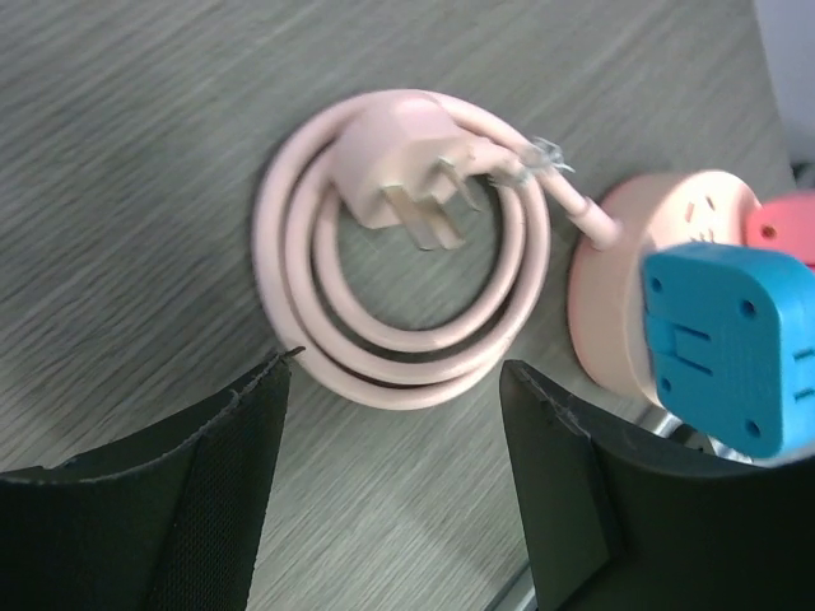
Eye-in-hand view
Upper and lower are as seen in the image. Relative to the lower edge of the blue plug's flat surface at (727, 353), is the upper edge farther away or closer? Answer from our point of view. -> Closer.
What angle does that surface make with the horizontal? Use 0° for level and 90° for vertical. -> 78 deg.
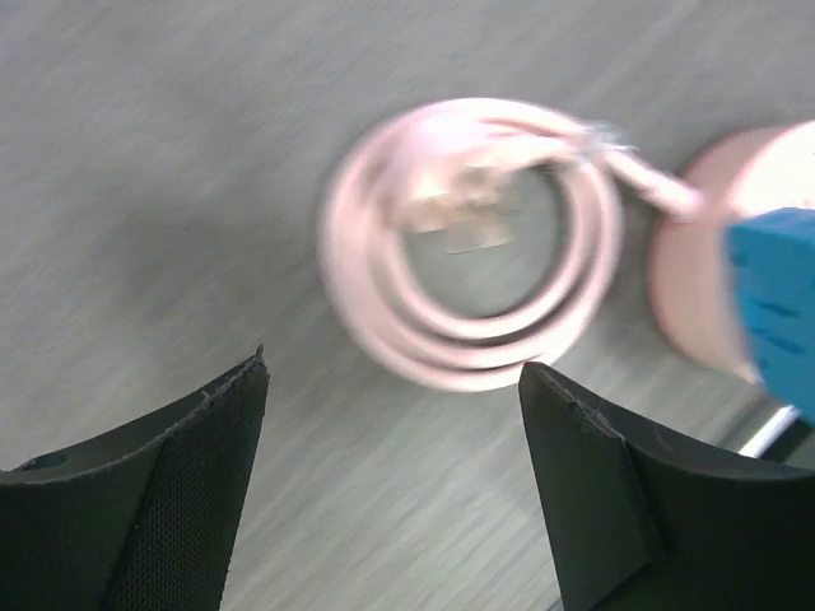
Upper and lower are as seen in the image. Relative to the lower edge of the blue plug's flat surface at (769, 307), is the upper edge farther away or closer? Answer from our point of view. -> Closer.
